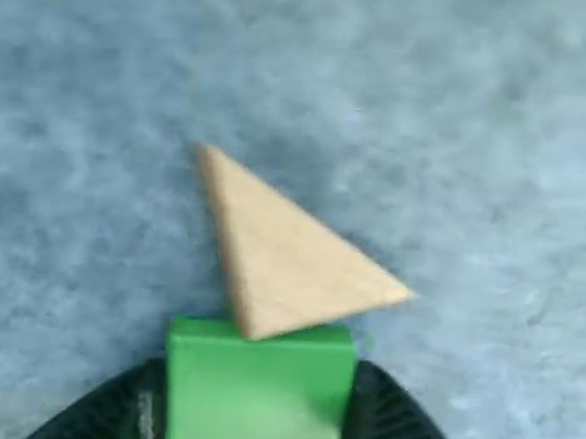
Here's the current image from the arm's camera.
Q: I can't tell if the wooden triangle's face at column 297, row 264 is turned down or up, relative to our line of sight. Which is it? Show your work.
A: Normal (right, down, forward): [0.20, 0.22, -0.96]
Result: Down
